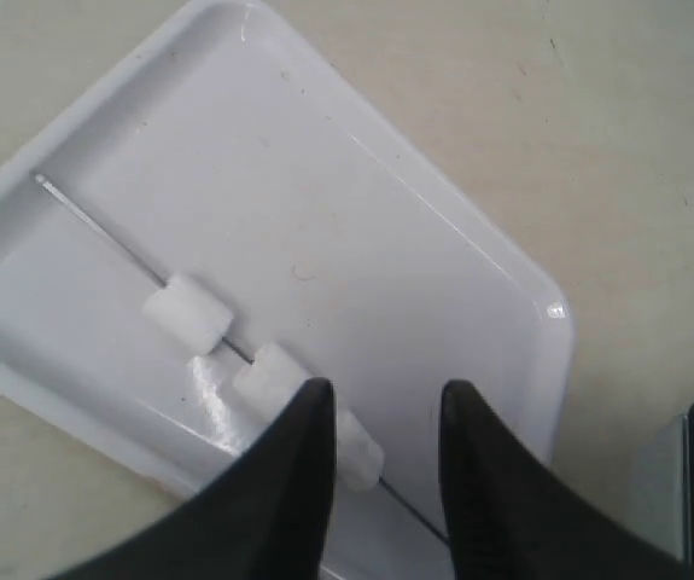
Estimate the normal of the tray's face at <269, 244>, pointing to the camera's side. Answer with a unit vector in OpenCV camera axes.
[0.55, -0.26, -0.79]
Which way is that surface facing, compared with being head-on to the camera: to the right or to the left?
Right.
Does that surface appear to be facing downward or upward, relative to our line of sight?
Up.
